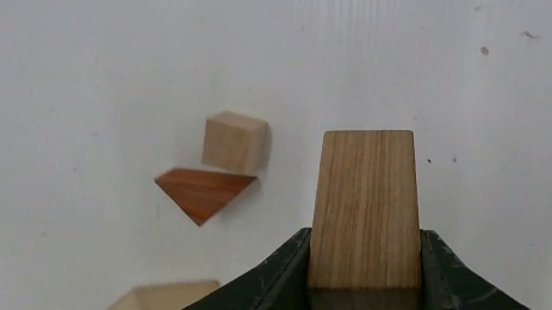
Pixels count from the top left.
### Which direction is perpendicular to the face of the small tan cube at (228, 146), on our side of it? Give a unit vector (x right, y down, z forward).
[-0.29, 0.23, -0.93]

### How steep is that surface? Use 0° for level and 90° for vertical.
2 deg

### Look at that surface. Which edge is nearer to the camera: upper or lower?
the upper edge

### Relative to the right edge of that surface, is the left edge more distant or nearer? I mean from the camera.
more distant

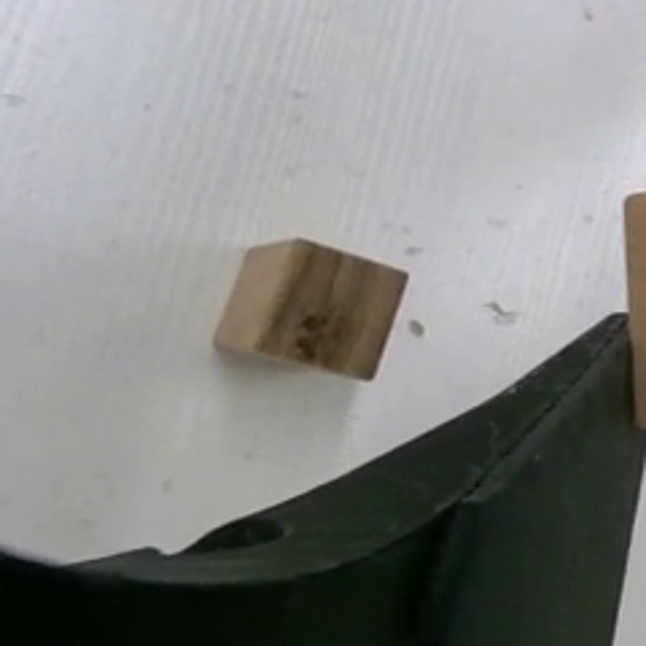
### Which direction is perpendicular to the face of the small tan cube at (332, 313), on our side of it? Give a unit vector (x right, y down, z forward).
[0.25, 0.02, -0.97]

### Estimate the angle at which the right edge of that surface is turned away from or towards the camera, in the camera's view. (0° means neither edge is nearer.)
15 deg away from the camera

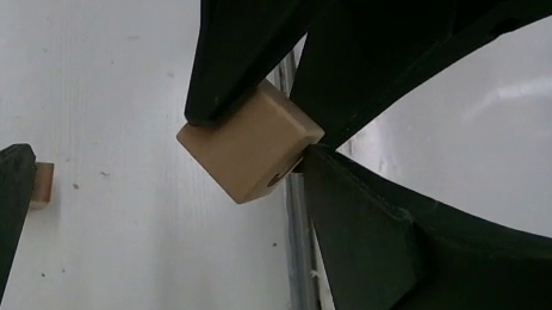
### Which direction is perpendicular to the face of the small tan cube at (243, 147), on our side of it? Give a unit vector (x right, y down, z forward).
[-0.26, 0.08, -0.96]

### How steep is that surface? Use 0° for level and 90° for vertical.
48 deg

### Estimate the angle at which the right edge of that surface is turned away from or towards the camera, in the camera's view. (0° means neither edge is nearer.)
19 deg towards the camera

